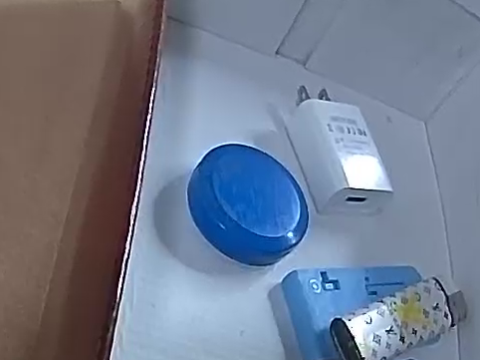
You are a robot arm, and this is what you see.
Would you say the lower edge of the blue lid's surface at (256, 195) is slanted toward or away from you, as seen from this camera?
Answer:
Toward me
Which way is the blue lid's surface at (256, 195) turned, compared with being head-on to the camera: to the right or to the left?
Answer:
To the right
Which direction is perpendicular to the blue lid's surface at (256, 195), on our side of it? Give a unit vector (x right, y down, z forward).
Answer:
[0.46, -0.57, -0.68]
